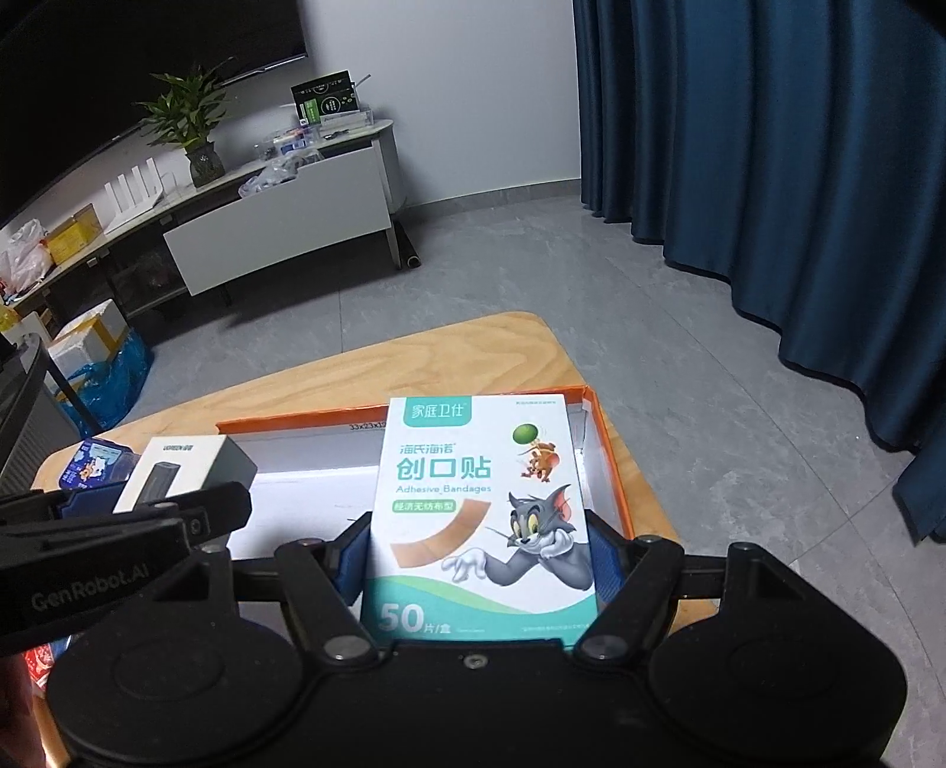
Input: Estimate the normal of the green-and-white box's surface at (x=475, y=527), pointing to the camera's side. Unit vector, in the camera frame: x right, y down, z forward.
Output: (-0.04, -0.72, -0.69)
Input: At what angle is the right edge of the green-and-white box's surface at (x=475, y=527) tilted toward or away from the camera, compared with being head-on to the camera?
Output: Toward by 2°.
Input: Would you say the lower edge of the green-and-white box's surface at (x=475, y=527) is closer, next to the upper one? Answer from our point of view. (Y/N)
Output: Y
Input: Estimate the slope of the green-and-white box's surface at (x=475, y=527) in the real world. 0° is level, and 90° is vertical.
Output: 5°.
